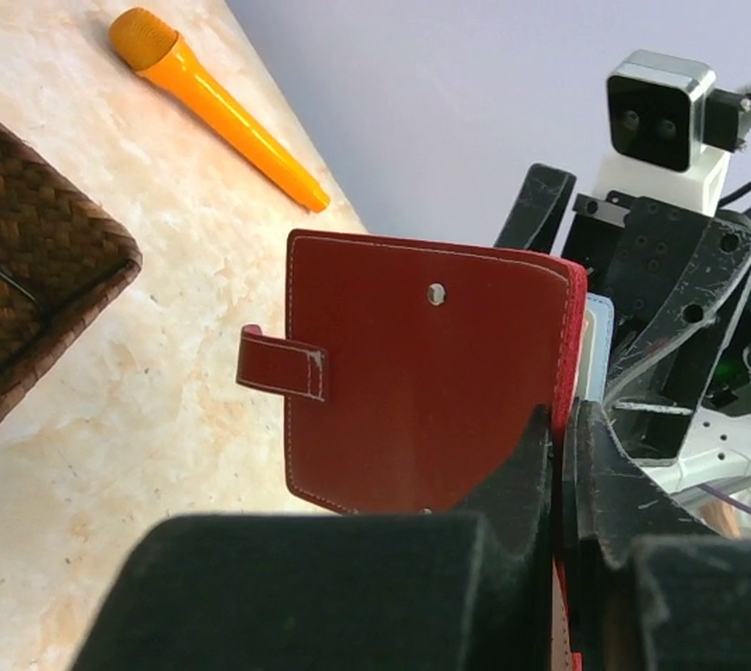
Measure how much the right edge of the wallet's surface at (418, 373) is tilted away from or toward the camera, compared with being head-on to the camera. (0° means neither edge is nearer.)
Toward by 41°
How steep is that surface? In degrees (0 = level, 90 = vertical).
75°
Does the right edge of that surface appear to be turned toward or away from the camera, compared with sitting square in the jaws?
Toward
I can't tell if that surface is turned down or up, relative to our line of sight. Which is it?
Down
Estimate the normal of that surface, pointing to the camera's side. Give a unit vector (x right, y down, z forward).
[-0.70, 0.11, -0.71]
